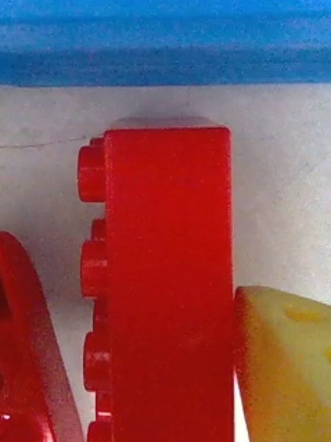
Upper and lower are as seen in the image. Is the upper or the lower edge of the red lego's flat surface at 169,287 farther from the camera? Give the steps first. Normal (right, down, forward): (0.10, 0.23, -0.97)
Result: The lower edge.
